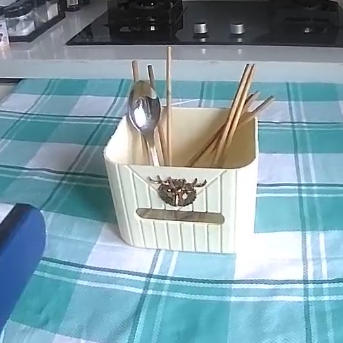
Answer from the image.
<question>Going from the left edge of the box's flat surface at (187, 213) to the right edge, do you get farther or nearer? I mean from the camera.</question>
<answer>nearer</answer>
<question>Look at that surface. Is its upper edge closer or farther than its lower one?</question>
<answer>closer</answer>
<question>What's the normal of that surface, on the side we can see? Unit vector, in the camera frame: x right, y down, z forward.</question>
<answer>x=-0.17, y=0.61, z=-0.77</answer>
